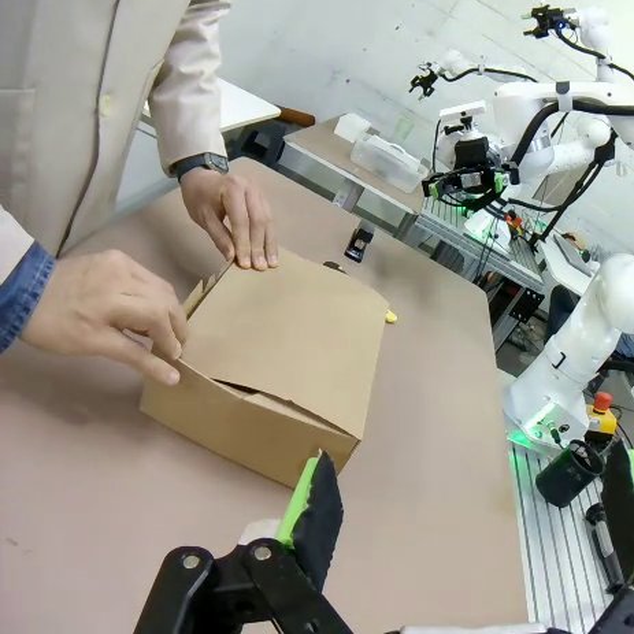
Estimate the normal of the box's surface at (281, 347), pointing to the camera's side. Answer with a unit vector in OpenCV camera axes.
(0.35, -0.77, -0.53)
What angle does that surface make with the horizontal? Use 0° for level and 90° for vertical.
3°.
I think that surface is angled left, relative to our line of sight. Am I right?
No.
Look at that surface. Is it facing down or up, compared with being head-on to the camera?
Up.
